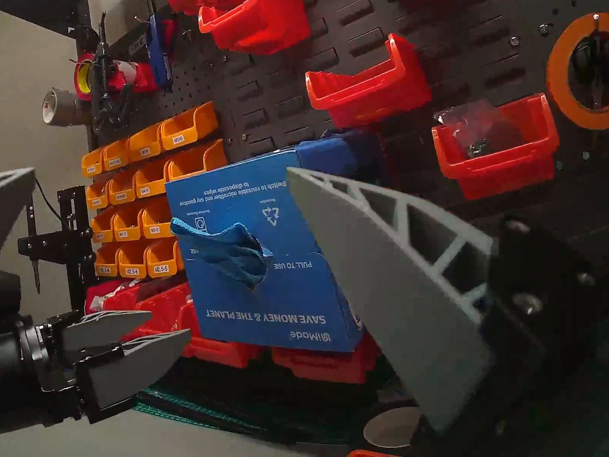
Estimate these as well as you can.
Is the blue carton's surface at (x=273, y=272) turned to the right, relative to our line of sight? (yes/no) no
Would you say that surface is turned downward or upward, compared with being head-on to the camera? downward
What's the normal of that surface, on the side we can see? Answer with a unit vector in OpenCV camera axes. x=-0.45, y=0.29, z=-0.84
